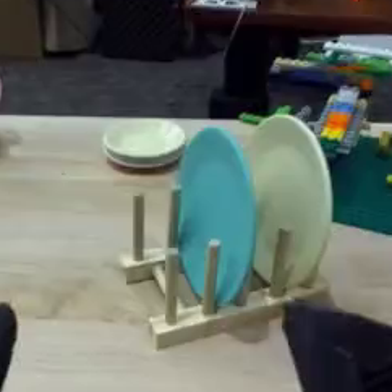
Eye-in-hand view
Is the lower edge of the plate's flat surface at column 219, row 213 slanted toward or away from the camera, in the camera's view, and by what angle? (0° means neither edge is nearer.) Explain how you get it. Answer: Normal (right, down, forward): (-0.92, 0.02, -0.40)
Result: 4 degrees away.
